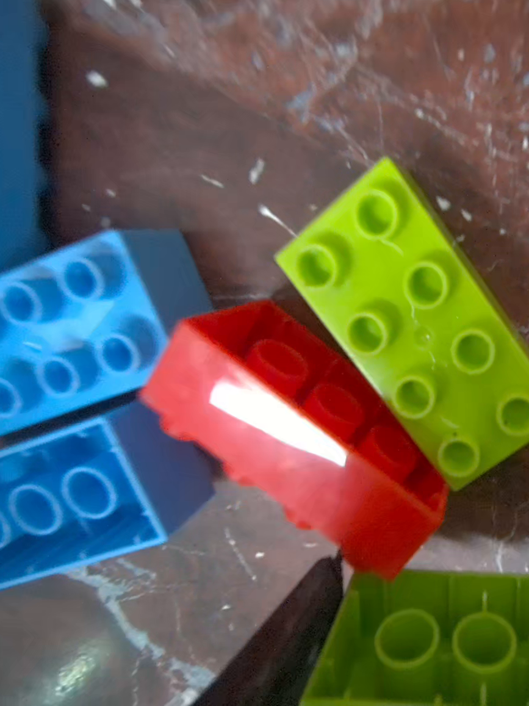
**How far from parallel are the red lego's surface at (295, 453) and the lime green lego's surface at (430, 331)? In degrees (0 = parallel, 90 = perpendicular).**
3 degrees

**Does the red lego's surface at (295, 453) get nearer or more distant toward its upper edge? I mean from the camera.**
nearer

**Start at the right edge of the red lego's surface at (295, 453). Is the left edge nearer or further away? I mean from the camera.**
further away

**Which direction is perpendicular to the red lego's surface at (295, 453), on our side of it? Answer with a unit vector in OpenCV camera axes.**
x=-0.44, y=0.21, z=-0.87

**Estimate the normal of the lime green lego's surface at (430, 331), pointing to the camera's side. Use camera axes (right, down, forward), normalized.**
x=-0.48, y=0.22, z=-0.85

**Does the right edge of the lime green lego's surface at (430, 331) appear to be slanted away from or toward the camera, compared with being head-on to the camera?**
toward

